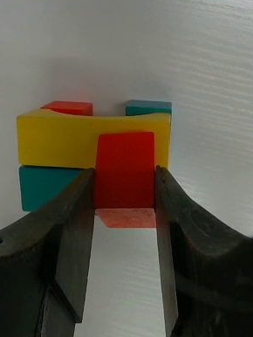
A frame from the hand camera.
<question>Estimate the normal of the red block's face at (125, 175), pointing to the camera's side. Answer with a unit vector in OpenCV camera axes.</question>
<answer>(-0.09, -0.43, -0.90)</answer>
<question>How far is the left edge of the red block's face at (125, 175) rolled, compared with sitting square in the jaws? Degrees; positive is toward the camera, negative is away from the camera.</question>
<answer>-3</answer>
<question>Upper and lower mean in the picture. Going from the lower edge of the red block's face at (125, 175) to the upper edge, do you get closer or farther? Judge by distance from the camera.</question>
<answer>Farther.</answer>
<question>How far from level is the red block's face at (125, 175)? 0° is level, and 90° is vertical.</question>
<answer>46 deg.</answer>
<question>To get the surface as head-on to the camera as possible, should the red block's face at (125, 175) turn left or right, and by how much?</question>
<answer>Turn it right by 6 deg.</answer>
